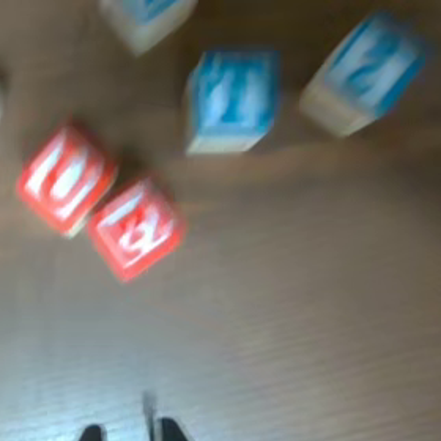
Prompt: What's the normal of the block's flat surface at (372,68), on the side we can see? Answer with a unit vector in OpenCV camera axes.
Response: (0.16, -0.08, -0.98)

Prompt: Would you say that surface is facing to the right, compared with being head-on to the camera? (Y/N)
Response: Y

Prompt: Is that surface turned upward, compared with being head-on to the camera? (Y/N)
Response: Y

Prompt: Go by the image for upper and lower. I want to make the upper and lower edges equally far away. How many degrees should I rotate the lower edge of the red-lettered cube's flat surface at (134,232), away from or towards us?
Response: turn it away from us by 5 degrees

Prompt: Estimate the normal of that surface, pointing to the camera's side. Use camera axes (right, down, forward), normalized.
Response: (0.22, -0.10, -0.97)

